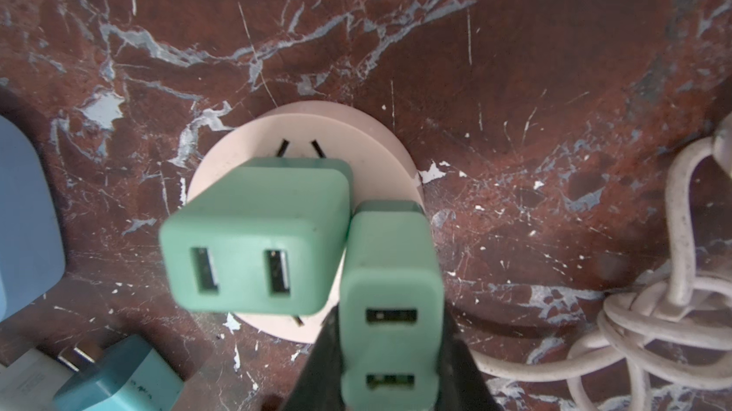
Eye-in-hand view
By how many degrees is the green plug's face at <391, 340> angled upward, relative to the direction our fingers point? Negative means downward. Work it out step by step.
Normal (right, down, forward): [-0.06, 0.38, -0.92]
Fingers: [0.05, -0.59, 0.80]
Result: 14

